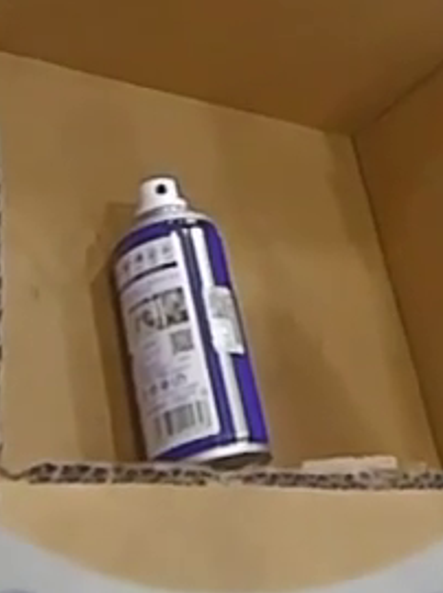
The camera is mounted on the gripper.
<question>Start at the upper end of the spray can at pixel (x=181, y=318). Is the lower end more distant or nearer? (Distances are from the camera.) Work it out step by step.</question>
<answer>Ends: lower (x=213, y=470); upper (x=151, y=178)
Axis, upper to lower (right, down, forward): (0.23, 0.92, -0.33)
Result: Nearer.</answer>
